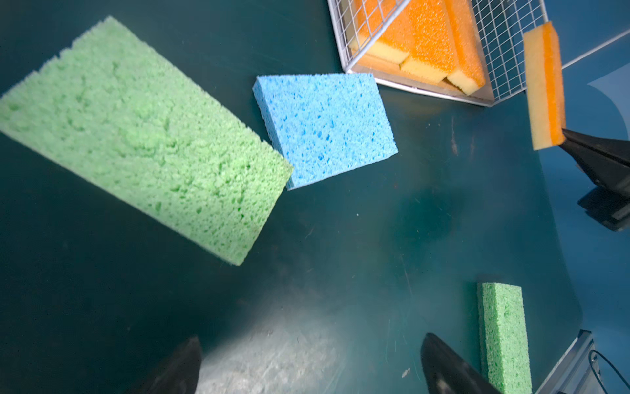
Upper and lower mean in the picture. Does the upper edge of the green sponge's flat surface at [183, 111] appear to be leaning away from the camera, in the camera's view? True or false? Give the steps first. Normal (right, down, forward): (0.49, -0.23, -0.84)
Result: true
